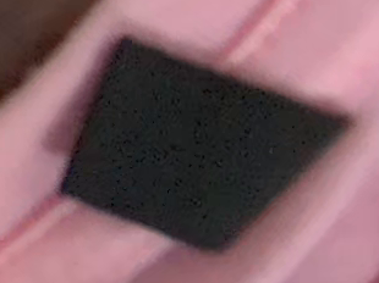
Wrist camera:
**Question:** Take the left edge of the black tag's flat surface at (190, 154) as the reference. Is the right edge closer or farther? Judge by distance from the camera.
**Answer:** farther

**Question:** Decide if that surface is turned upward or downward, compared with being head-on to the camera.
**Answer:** downward

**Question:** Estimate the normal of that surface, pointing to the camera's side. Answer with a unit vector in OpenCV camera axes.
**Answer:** (0.59, 0.29, -0.75)

